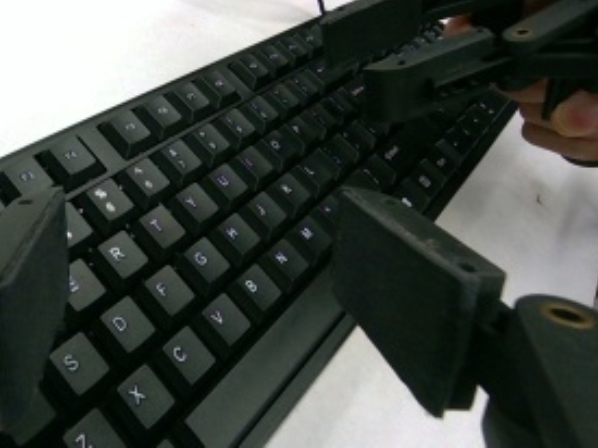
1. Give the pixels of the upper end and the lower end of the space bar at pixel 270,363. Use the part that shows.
338,282 and 198,447
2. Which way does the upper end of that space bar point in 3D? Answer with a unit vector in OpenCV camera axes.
x=0.50, y=-0.49, z=0.71
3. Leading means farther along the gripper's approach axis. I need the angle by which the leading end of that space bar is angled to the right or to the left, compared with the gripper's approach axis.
45 deg to the right
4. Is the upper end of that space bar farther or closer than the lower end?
Farther
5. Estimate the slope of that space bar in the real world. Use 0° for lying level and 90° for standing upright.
0 deg
